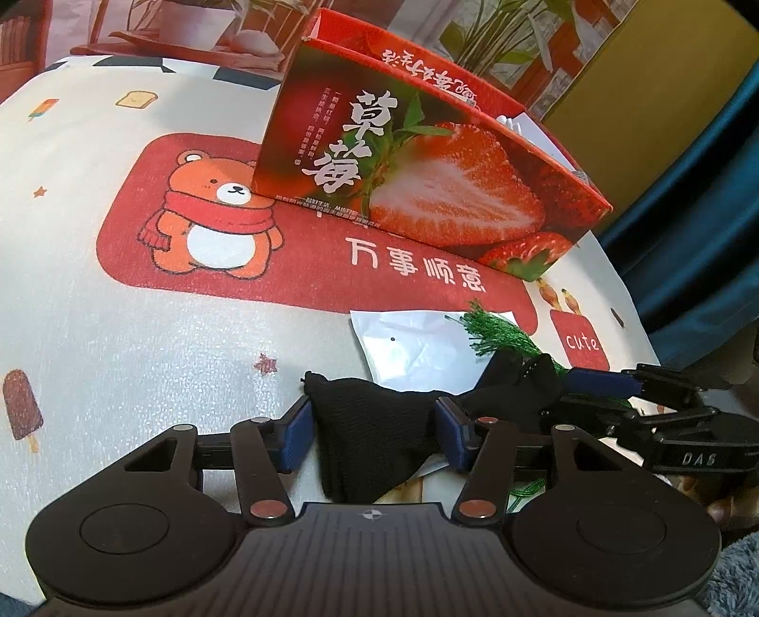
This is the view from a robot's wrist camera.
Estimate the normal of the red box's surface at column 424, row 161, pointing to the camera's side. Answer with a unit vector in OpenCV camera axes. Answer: (0.08, 0.81, -0.58)
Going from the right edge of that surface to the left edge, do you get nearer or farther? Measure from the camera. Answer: nearer
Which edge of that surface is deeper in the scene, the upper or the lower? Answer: the lower edge
